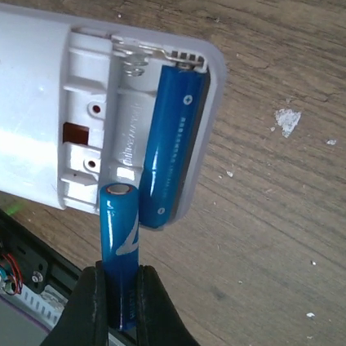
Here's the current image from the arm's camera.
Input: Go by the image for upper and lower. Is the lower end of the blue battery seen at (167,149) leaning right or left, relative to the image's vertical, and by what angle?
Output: Left by 13 degrees
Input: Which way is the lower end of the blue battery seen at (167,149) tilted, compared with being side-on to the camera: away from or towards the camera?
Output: Away
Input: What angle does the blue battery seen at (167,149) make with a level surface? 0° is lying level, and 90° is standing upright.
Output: 2 degrees
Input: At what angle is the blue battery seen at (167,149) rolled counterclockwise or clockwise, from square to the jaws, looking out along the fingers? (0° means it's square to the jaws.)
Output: Clockwise by 10 degrees
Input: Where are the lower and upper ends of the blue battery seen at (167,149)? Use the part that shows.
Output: (148,227) and (186,69)
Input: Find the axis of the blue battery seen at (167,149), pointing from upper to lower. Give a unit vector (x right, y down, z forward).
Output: x=-0.22, y=0.87, z=0.43
